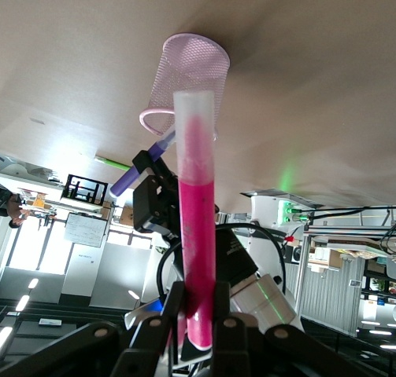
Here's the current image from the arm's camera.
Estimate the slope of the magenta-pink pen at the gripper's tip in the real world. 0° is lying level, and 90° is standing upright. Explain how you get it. Ends: upper (x=193, y=91); lower (x=202, y=349)
Axis, lower to upper (right, down, forward): (-0.03, -0.94, -0.33)
Up: (-0.21, 0.96, -0.20)
Result: 57°
